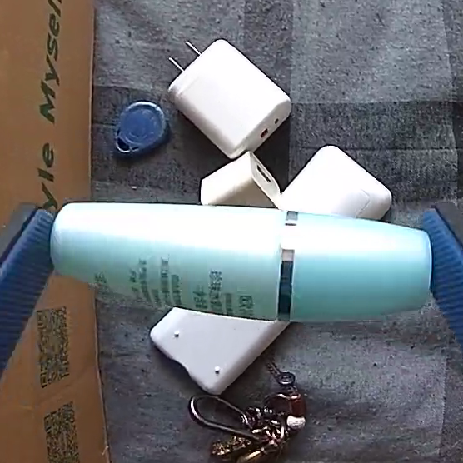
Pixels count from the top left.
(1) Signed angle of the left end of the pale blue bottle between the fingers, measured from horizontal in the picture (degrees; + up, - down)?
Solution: 4
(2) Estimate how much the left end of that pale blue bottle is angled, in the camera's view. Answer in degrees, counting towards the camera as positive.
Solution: -4
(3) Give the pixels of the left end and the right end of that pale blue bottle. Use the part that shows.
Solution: column 48, row 242 and column 434, row 270
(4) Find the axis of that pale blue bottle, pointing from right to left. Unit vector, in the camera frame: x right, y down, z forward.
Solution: [-0.99, -0.07, 0.09]
